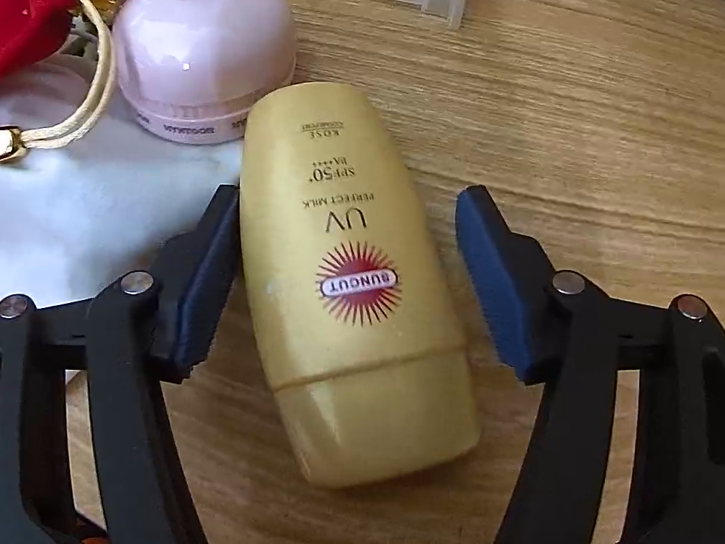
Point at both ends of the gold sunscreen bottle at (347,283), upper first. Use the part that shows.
(303,83) and (396,476)
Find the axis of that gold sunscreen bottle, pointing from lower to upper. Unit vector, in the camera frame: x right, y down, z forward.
x=-0.23, y=-0.94, z=0.26
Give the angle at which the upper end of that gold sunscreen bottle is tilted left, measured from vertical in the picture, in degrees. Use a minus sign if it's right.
13
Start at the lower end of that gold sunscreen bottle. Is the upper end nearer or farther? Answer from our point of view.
farther
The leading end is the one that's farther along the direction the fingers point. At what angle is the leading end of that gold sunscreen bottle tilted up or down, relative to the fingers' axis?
35° up
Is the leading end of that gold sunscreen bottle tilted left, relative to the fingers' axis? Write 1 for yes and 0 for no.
1
